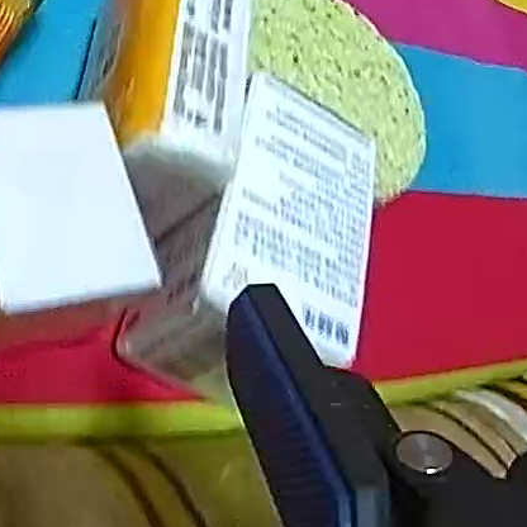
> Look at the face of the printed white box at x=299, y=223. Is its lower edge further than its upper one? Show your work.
Normal (right, down, forward): (0.52, -0.39, -0.76)
Result: no
